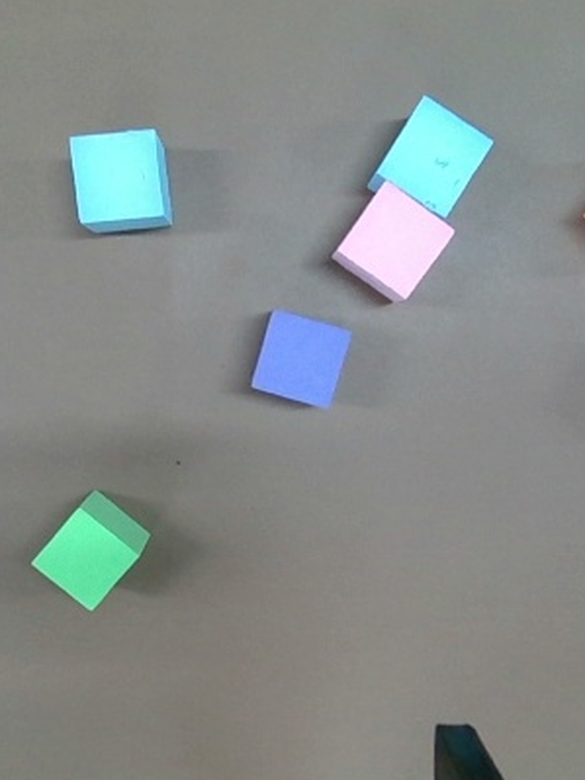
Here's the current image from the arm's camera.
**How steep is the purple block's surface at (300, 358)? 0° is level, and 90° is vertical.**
3°

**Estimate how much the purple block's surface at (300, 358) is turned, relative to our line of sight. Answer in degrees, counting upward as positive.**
0

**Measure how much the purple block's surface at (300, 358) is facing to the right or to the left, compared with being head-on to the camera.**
1° right

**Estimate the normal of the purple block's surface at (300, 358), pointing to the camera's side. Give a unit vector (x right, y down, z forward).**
(0.01, 0.04, -1.00)

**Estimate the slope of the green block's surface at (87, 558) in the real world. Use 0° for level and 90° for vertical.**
2°

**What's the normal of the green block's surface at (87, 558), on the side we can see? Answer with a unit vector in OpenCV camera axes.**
(0.02, 0.04, -1.00)

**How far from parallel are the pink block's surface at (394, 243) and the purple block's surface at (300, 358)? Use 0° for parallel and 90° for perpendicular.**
3°

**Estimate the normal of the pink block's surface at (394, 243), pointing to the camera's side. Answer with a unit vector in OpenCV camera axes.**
(0.01, 0.09, -1.00)

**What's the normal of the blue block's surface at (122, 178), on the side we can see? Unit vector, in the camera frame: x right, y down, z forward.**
(0.03, 0.08, -1.00)

